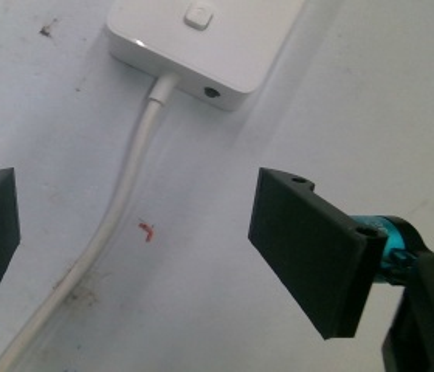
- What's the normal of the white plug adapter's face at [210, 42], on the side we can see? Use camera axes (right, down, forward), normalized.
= x=0.23, y=-0.08, z=-0.97
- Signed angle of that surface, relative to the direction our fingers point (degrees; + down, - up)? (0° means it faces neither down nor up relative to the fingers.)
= -22
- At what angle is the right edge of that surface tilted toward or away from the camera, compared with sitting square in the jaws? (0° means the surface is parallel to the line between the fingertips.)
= Toward the camera by 5 degrees
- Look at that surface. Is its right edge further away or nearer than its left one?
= Further away
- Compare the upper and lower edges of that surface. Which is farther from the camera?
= The upper edge
